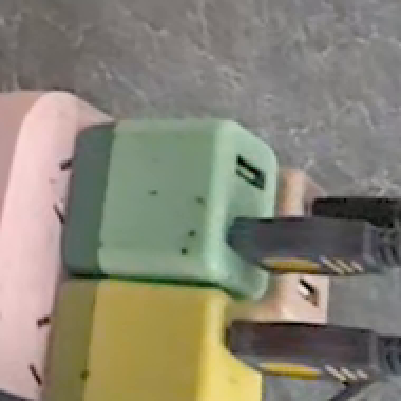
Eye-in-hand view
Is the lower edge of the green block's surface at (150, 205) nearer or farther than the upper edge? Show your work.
Normal (right, down, forward): (-0.48, -0.35, -0.80)
Result: nearer
